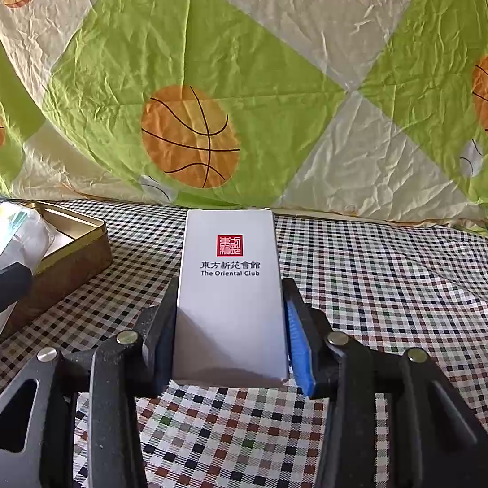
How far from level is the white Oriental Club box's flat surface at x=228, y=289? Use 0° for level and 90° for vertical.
27 deg
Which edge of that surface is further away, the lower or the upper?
upper
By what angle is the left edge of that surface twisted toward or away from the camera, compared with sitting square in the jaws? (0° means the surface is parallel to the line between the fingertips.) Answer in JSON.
{"direction": "away", "degrees": 2}
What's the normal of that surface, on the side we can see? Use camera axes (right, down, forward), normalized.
x=0.01, y=-0.56, z=-0.83
